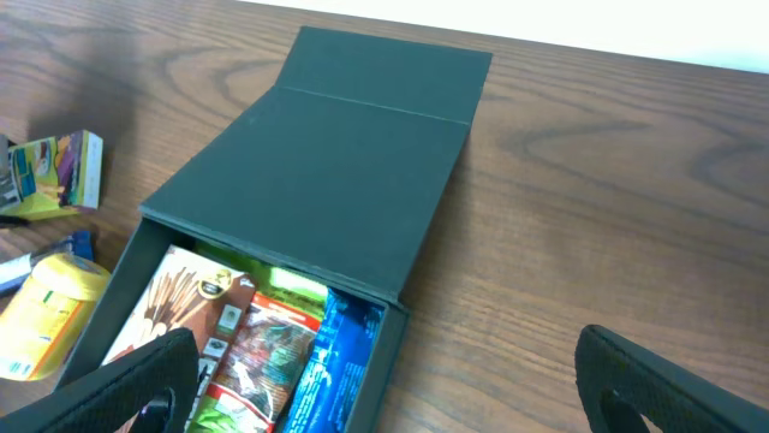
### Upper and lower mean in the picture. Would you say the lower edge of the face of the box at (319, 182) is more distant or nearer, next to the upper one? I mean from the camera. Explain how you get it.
Normal (right, down, forward): (0.00, -0.66, -0.75)
Result: Nearer

